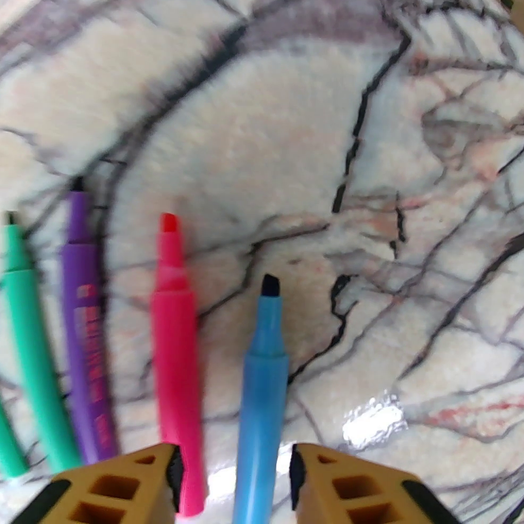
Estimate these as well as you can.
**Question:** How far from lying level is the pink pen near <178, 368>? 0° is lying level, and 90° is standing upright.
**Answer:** 1 degree

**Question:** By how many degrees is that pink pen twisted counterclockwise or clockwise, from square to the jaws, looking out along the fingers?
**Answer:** 3 degrees counterclockwise

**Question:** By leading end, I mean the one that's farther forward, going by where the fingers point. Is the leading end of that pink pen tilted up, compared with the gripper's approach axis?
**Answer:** yes

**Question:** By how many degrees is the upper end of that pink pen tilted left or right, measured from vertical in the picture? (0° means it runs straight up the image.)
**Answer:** 6 degrees left

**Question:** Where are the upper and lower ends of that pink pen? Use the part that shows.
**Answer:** <167, 213> and <198, 516>

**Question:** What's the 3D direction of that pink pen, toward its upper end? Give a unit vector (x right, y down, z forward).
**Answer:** x=-0.06, y=-1.00, z=0.00

